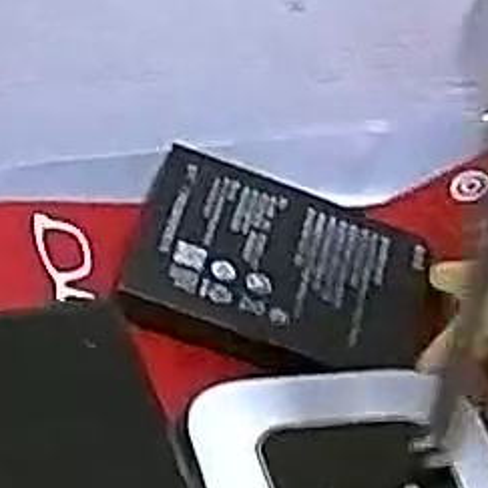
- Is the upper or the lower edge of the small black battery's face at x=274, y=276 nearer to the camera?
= The lower edge
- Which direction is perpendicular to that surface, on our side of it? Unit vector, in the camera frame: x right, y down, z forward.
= [0.24, -0.68, -0.69]
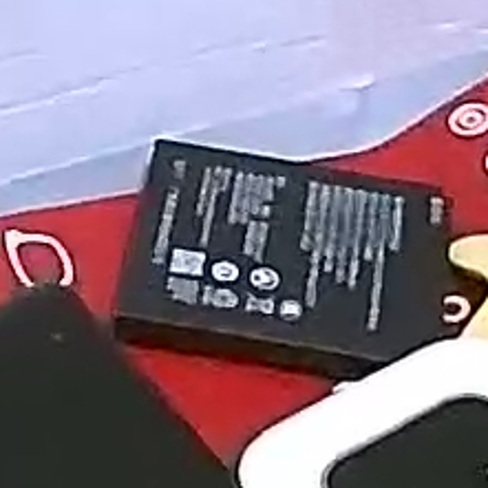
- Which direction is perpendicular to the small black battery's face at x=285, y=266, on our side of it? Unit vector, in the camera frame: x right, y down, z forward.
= [0.10, -0.67, -0.73]
